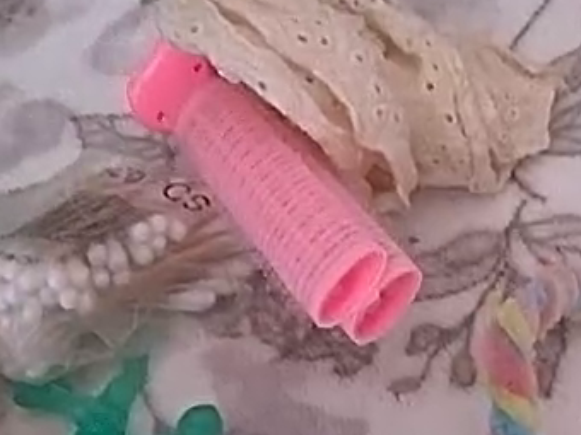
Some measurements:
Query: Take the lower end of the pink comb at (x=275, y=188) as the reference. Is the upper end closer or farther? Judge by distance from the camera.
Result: farther
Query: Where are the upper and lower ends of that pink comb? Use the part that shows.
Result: (x=157, y=50) and (x=391, y=326)
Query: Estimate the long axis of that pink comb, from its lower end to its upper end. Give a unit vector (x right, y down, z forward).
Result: x=-0.45, y=-0.54, z=0.71
